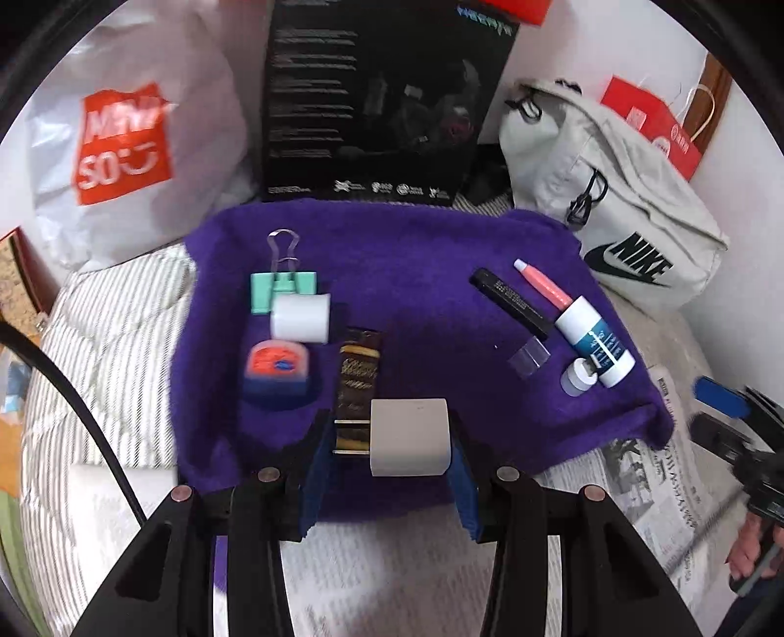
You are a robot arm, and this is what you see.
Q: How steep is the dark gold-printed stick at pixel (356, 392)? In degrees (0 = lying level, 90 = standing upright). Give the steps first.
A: Ends: lower (351, 455); upper (362, 329)
Axis, upper to lower (right, down, forward): [-0.02, 0.78, -0.63]
Up: [0.18, -0.58, -0.79]
Result: 2 deg
